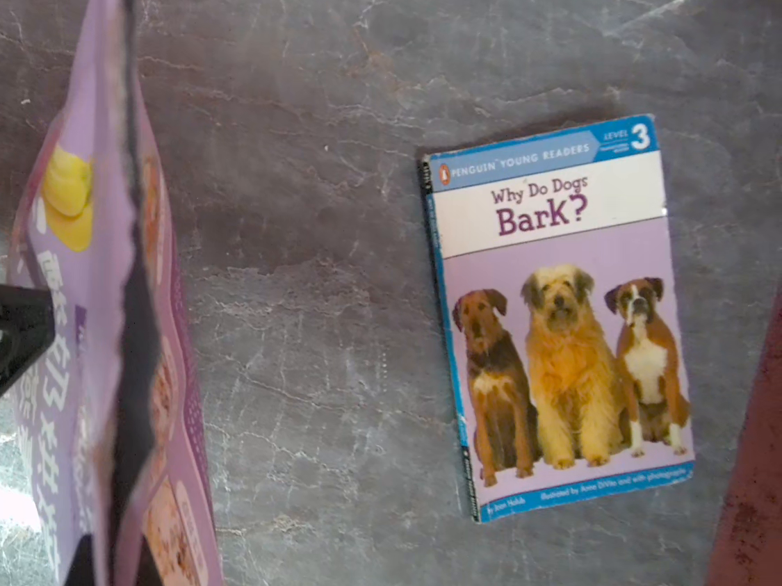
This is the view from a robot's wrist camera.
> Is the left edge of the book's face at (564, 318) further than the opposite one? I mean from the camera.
No
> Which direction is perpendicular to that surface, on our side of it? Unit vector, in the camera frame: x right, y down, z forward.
[0.51, 0.03, -0.86]
